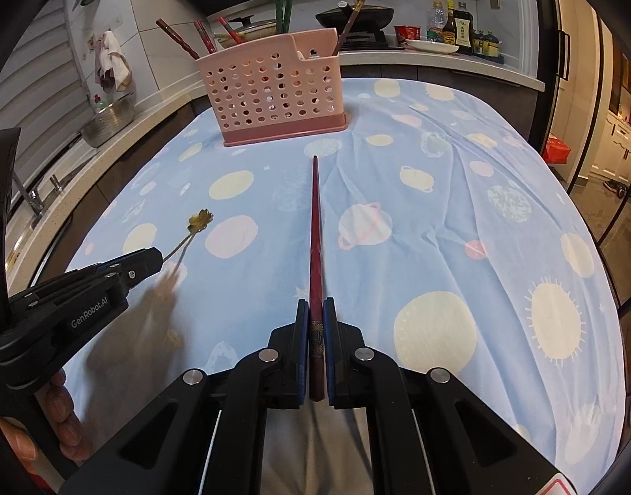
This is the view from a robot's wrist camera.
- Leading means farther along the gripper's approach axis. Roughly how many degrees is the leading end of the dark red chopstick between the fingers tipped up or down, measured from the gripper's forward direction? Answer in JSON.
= {"direction": "up", "degrees": 26}
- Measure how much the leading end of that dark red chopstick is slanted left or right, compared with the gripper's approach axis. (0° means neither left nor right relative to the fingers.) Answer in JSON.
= {"direction": "none", "degrees": 0}
